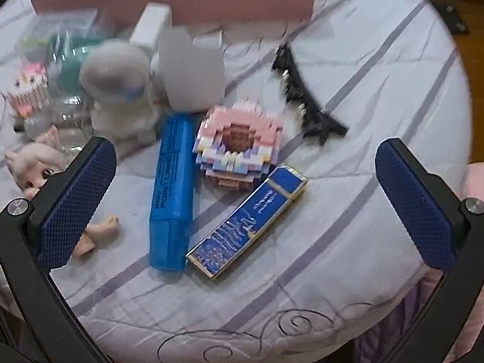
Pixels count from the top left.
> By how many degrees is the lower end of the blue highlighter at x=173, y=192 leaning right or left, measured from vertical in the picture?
5 degrees left
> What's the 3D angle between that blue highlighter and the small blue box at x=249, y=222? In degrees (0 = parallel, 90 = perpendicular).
44 degrees
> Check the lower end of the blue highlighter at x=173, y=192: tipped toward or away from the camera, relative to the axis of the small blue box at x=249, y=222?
toward the camera
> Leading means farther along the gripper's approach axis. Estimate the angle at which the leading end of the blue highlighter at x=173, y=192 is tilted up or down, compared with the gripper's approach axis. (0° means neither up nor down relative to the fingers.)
28 degrees up
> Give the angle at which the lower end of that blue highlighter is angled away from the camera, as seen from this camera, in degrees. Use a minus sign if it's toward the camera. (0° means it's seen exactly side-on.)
-22
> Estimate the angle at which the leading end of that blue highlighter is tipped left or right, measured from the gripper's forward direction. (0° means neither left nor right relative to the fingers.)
1 degree left
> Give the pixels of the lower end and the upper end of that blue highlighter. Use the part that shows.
x=167, y=271 and x=182, y=113
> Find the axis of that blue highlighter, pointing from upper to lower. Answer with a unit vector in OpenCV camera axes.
[0.02, 0.92, -0.39]
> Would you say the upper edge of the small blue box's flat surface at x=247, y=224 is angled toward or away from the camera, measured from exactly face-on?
away from the camera
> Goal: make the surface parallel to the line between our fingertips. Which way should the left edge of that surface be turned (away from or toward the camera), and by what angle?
0 degrees
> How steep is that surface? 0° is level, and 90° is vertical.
3 degrees
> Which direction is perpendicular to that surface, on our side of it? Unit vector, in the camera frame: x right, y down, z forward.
[0.00, -0.32, -0.95]
